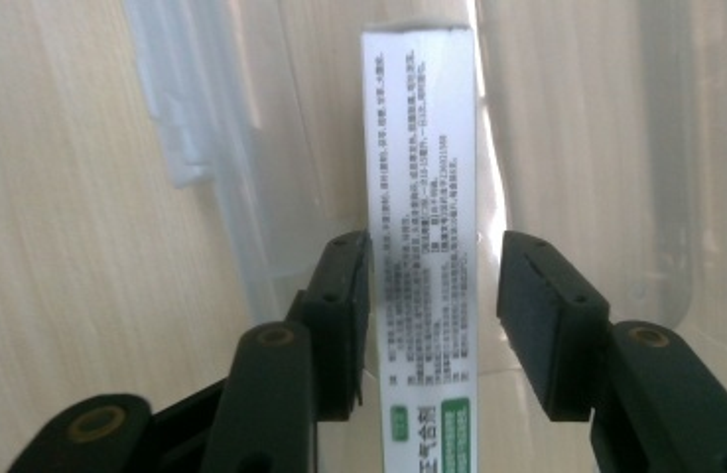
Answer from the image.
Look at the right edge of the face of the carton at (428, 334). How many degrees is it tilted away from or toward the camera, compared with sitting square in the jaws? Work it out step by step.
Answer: Normal (right, down, forward): (-0.05, 0.14, -0.99)
Line between the fingertips: (1.00, 0.01, -0.07)
Result: Away from the camera by 1 deg
